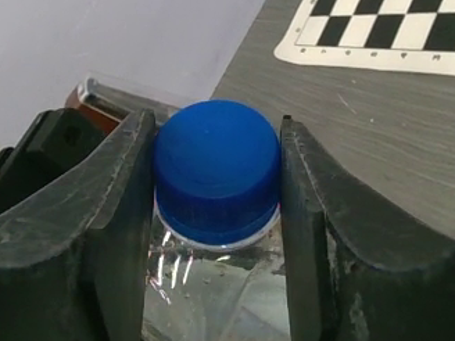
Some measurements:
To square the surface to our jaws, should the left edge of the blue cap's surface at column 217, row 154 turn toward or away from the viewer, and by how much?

Turn it 4 deg toward the viewer

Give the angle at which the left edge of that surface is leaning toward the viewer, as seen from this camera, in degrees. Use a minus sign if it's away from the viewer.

-6

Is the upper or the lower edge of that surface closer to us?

The lower edge

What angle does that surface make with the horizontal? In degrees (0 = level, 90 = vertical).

45 deg

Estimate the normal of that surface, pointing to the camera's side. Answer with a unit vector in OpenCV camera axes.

[-0.07, -0.52, -0.85]

